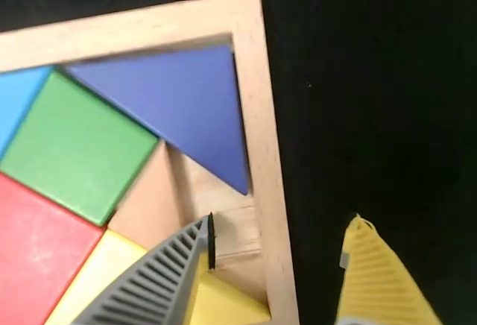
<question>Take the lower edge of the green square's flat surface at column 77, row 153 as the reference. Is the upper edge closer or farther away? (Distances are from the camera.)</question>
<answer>closer</answer>
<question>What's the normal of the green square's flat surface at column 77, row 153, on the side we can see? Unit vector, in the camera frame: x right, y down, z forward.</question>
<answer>x=0.10, y=0.21, z=-0.97</answer>
